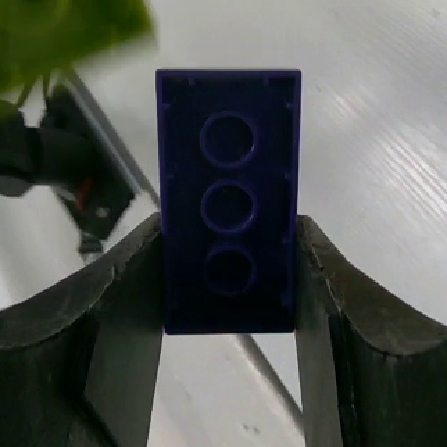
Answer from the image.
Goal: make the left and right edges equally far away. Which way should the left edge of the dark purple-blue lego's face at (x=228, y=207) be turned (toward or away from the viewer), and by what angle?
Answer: turn it 1 degree away from the viewer
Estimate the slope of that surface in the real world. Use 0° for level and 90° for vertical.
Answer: 47 degrees
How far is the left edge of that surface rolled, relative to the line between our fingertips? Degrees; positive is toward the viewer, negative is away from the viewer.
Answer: 4
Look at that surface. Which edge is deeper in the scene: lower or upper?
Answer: the lower edge
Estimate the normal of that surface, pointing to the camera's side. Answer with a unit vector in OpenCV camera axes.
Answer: (0.00, 0.31, -0.95)
